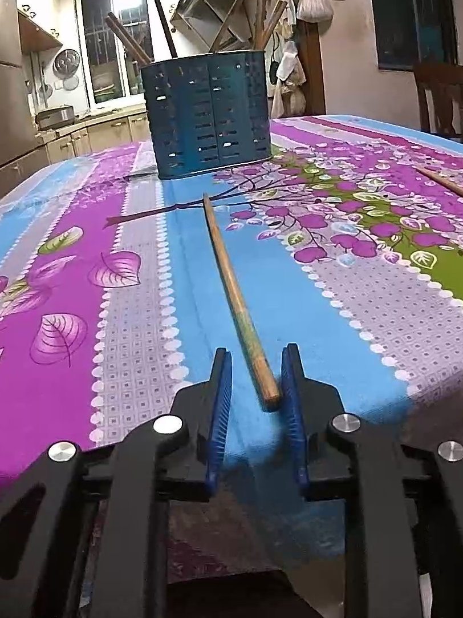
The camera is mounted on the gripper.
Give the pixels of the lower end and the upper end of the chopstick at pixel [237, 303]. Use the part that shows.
[273, 411] and [203, 195]
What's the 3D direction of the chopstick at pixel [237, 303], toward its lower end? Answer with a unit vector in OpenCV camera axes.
(0.17, 0.57, -0.80)
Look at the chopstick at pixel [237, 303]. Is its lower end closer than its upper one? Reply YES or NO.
YES
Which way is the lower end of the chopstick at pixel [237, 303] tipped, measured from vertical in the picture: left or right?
right
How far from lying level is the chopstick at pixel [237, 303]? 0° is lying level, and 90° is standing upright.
0°
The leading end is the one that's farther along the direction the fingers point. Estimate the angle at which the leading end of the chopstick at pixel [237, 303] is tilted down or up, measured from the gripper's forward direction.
13° up
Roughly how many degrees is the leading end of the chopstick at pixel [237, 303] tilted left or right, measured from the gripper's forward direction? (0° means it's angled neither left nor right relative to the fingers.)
13° left
